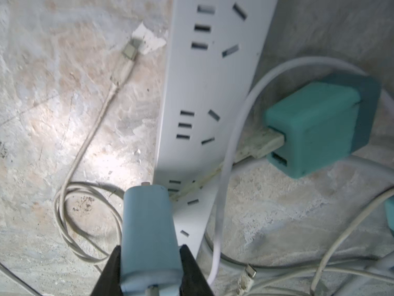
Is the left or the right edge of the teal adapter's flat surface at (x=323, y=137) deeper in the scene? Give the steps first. Normal (right, down, forward): x=0.31, y=0.34, z=-0.89
Result: Right
